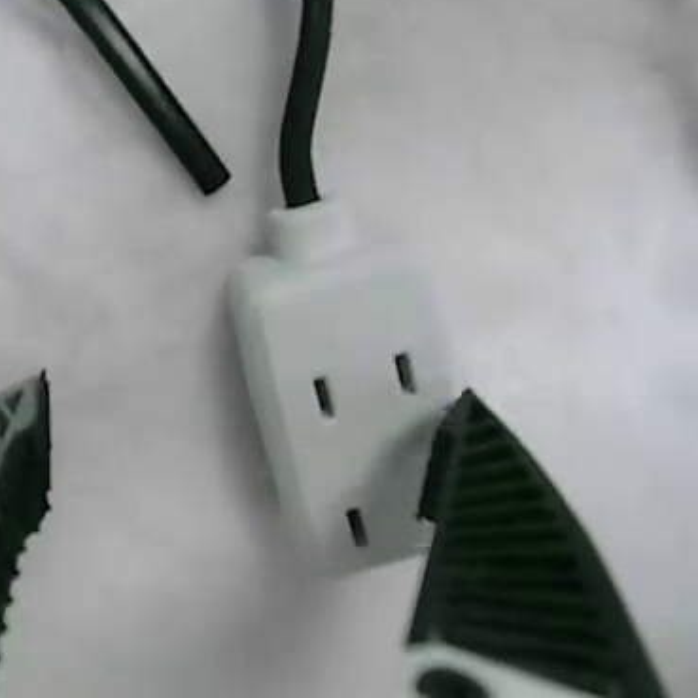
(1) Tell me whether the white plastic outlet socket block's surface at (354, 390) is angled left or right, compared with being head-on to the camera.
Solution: Right.
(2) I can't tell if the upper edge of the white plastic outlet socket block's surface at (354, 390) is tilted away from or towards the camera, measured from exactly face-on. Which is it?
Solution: Towards.
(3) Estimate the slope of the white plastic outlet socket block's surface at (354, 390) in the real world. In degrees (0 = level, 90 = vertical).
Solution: 8°.
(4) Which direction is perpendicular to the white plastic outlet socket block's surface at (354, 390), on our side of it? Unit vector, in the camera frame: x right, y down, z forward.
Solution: [0.26, 0.35, -0.90]
